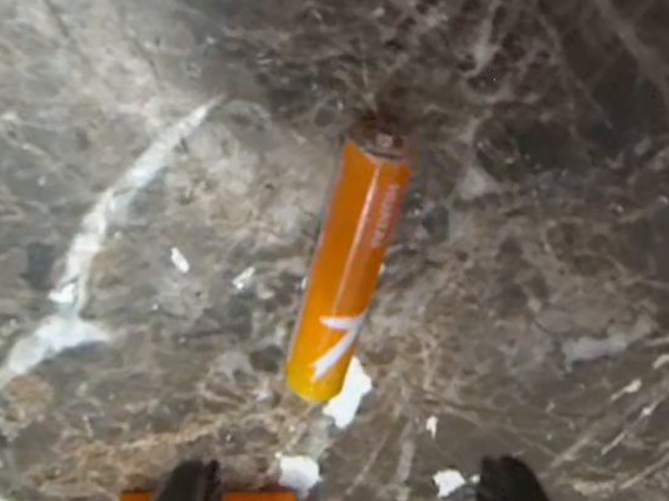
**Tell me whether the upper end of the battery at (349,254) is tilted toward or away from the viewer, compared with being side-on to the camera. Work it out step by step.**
Ends: upper (388,121); lower (307,398)
Axis, lower to upper (right, down, forward): [0.25, -0.80, -0.55]
Result: Toward

